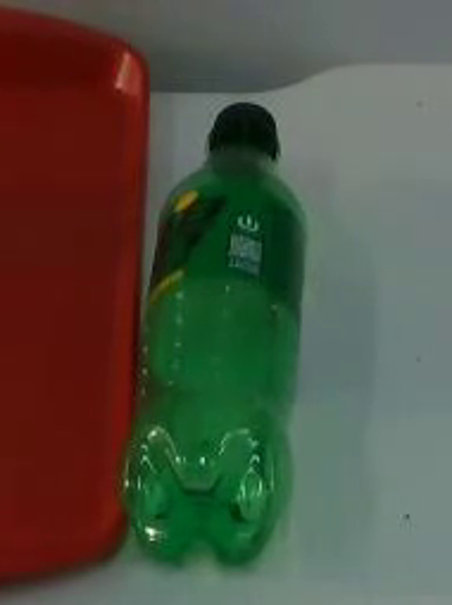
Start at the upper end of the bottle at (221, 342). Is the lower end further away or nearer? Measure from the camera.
nearer
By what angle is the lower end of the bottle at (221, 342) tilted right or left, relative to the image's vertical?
6° left
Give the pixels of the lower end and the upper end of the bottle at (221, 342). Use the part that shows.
(197, 563) and (246, 104)
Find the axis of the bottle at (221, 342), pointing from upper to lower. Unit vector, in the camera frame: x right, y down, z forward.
(-0.07, 0.70, -0.71)
